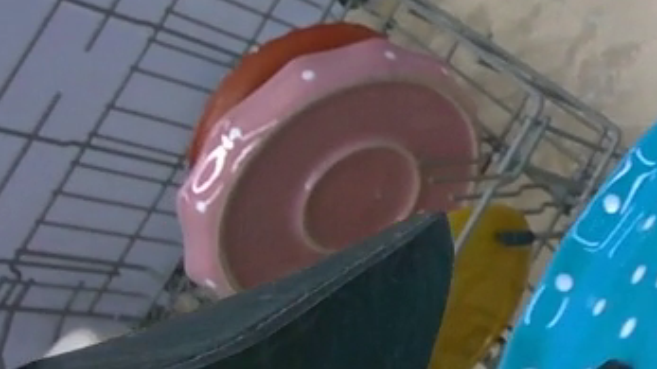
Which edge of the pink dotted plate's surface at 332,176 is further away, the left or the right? Right
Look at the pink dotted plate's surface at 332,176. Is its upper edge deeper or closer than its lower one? Closer
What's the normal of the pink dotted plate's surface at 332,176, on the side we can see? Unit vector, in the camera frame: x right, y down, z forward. (0.42, 0.47, -0.78)
